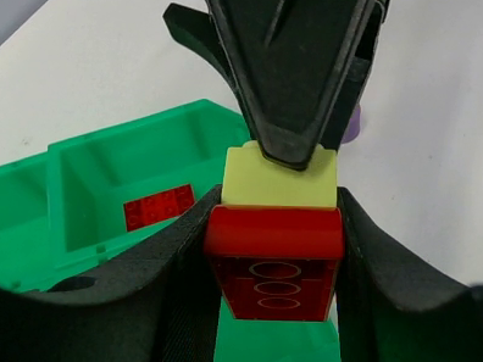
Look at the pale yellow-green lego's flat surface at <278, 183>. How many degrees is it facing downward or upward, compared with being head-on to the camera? 28 degrees up
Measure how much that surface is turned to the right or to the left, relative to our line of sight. 2 degrees left
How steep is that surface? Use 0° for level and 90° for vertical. 5 degrees
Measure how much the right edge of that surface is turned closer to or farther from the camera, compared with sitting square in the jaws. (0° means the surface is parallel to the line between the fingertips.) 0 degrees
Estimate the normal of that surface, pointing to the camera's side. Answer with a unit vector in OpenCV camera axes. [-0.10, -0.48, -0.87]
